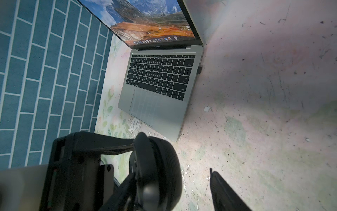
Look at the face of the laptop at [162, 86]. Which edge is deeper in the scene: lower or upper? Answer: The upper edge.
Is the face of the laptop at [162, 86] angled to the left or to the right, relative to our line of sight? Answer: To the left.
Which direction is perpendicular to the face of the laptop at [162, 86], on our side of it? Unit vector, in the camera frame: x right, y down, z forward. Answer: [-0.65, -0.10, -0.76]
